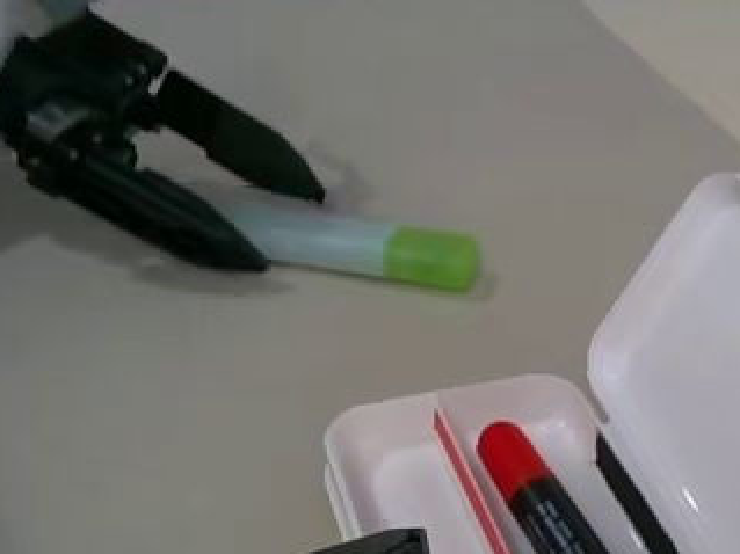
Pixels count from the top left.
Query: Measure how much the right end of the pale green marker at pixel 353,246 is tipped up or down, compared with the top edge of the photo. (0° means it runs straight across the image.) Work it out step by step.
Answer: Ends: right 479,268; left 215,222
Result: 10° down
